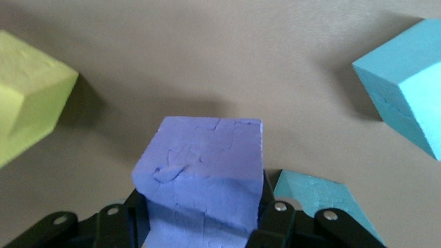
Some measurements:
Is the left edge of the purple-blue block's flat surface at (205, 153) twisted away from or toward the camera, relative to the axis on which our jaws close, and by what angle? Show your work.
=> Normal (right, down, forward): x=-0.01, y=-0.89, z=-0.46
Line between the fingertips: x=1.00, y=-0.01, z=-0.01
Result: 0°
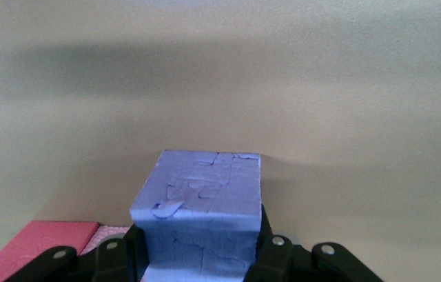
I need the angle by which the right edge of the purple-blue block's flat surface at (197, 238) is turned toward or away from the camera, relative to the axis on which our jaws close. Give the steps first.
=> Normal (right, down, forward): x=-0.06, y=0.41, z=-0.91
Line between the fingertips: x=1.00, y=-0.01, z=0.00
Result: toward the camera by 4°
